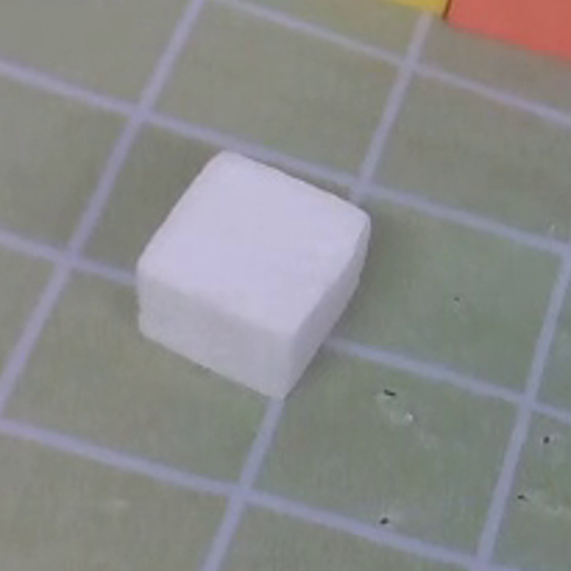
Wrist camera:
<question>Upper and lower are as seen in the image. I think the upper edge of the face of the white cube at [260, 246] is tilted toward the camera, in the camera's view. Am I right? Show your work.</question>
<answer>Normal (right, down, forward): (0.00, -0.52, -0.85)
Result: no</answer>
